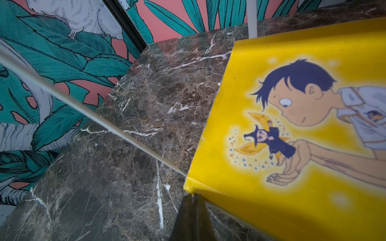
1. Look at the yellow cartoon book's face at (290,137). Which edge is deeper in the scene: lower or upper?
the upper edge
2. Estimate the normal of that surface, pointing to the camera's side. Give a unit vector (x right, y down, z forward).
[-0.42, -0.46, -0.78]
